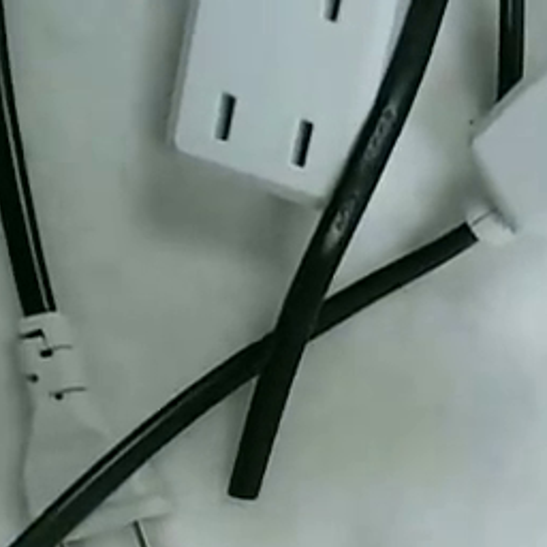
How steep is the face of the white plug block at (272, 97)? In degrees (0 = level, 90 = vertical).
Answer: 1°
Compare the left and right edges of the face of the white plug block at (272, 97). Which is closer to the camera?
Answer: right
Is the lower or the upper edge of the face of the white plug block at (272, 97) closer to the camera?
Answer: lower
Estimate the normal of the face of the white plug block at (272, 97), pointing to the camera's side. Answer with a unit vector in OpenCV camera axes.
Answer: [-0.25, -0.10, -0.96]
